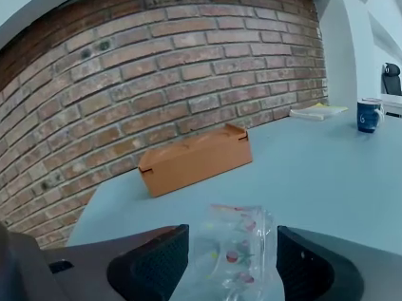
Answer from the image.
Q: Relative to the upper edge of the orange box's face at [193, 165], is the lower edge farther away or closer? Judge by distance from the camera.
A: farther away
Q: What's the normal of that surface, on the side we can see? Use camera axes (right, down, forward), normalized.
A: (0.15, 0.26, -0.95)
